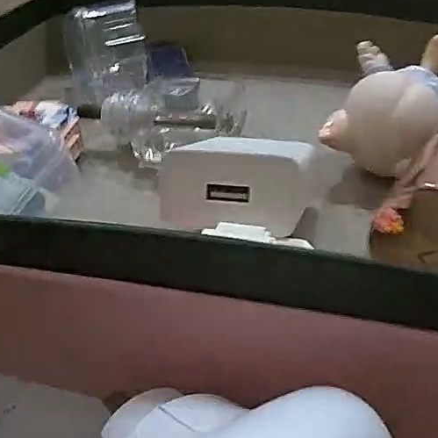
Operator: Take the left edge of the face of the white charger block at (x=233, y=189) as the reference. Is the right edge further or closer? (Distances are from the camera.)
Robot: Closer.
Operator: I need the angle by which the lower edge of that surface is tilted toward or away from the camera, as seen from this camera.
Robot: 2 deg away.
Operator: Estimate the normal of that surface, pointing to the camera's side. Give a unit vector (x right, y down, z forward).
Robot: [-0.24, 0.08, -0.97]
